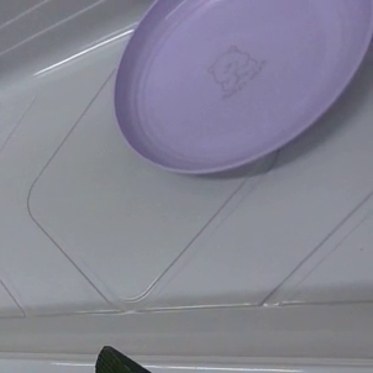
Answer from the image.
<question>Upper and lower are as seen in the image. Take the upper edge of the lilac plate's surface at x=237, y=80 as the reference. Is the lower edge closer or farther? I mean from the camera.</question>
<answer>Closer.</answer>
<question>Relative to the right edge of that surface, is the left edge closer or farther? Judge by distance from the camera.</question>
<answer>Farther.</answer>
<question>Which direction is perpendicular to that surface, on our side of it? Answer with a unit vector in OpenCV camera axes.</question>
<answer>x=-0.36, y=-0.32, z=-0.88</answer>
